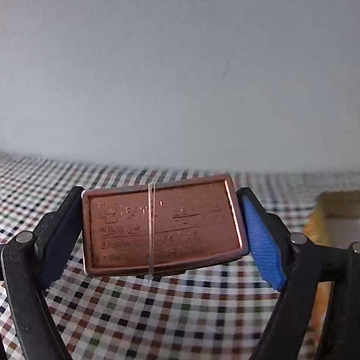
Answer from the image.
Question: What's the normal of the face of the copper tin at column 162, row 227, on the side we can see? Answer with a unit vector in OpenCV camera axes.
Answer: x=0.04, y=-0.46, z=-0.88

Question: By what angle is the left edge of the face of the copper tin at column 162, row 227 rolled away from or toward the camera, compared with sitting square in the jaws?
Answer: 2 degrees away

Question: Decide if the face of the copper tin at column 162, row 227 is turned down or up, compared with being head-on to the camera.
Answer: Up

